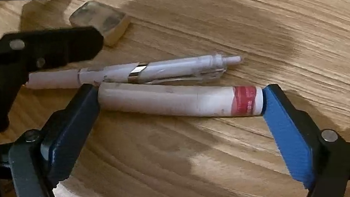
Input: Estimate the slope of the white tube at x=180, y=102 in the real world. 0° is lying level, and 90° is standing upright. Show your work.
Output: Ends: right x=263, y=103; left x=98, y=95
Axis, left to right (right, down, forward): (0.99, 0.05, -0.10)
Up: (-0.08, -0.37, -0.93)
Result: 0 deg
